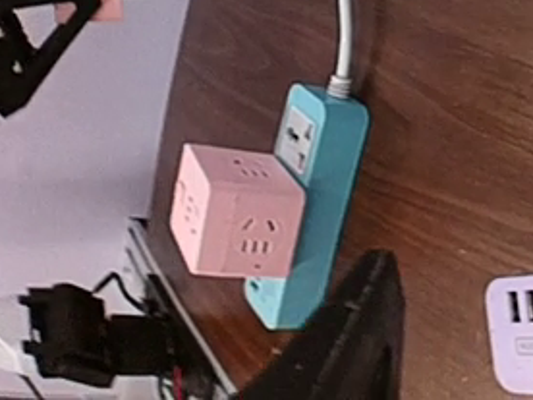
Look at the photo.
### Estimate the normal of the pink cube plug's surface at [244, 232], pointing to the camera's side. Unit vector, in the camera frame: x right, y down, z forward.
(0.32, 0.45, -0.83)

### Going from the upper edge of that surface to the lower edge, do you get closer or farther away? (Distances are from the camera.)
farther away

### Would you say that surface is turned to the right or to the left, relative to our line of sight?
right

